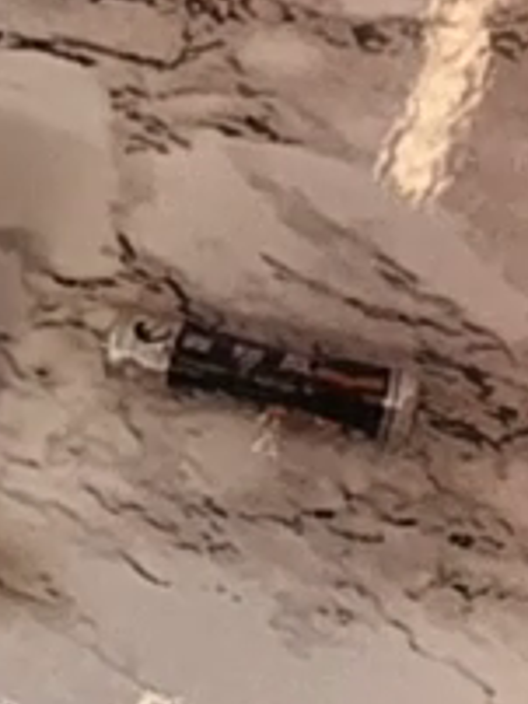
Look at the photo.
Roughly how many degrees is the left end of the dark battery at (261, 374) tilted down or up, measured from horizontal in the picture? up by 13 deg
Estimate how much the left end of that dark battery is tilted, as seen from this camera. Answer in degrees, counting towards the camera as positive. -4
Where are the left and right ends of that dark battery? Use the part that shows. (109, 339) and (413, 409)
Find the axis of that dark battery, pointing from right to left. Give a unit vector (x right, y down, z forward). (-0.97, -0.22, 0.08)
